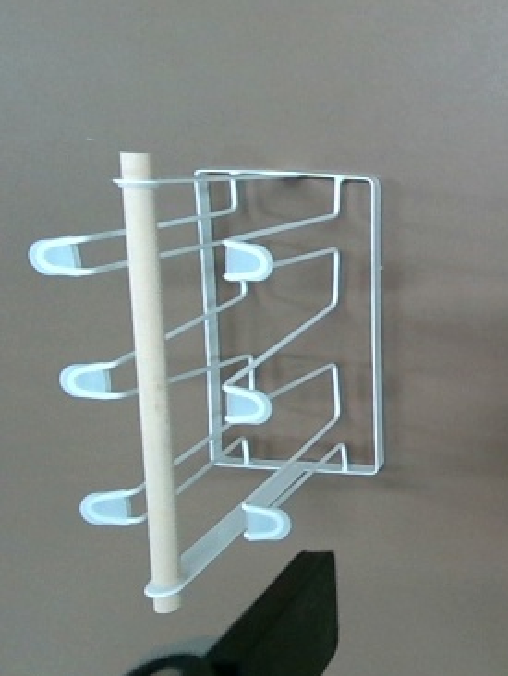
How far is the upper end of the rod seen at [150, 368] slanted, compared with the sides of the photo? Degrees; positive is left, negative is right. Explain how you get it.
Ends: upper [136, 152]; lower [167, 588]
Result: 4

